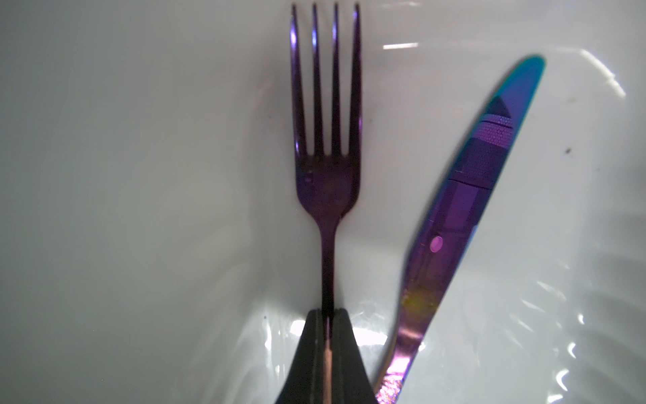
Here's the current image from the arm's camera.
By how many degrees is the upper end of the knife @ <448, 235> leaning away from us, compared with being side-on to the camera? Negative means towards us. -16
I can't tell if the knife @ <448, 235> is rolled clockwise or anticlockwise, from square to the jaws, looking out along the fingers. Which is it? Clockwise.
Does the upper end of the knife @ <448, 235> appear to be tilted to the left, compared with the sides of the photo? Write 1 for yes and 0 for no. 0
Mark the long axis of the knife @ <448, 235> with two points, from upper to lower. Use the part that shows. <526, 55> and <377, 400>
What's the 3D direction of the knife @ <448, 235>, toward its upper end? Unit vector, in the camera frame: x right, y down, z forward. x=0.29, y=-0.92, z=-0.25
